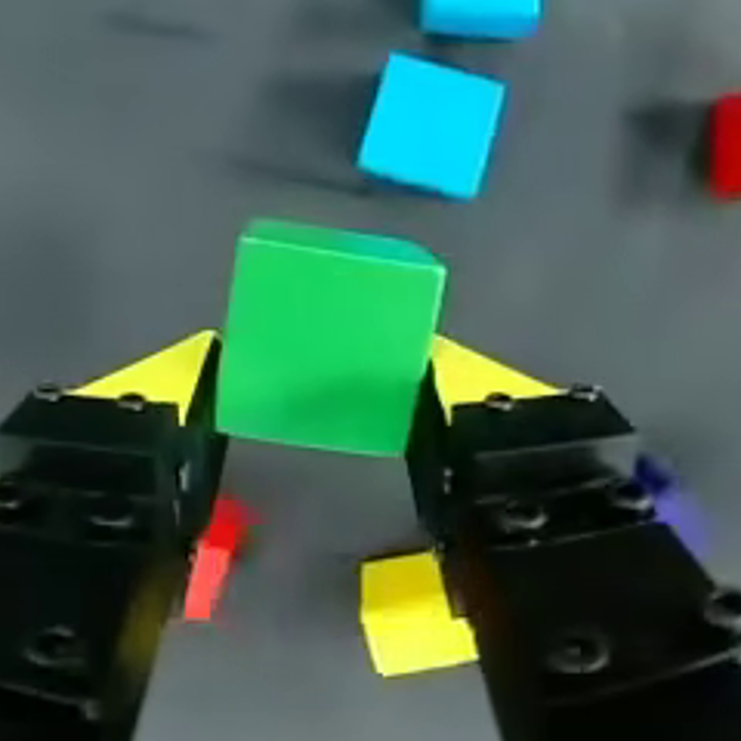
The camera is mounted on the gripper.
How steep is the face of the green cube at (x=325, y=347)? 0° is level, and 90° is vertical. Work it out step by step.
Normal (right, down, forward): [0.07, 0.34, -0.94]
Up: [0.01, 0.27, -0.96]
Result: 5 degrees

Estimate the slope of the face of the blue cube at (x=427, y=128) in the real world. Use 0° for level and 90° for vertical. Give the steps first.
Normal (right, down, forward): [0.02, 0.27, -0.96]
Up: [0.01, 0.27, -0.96]
Result: 1 degree

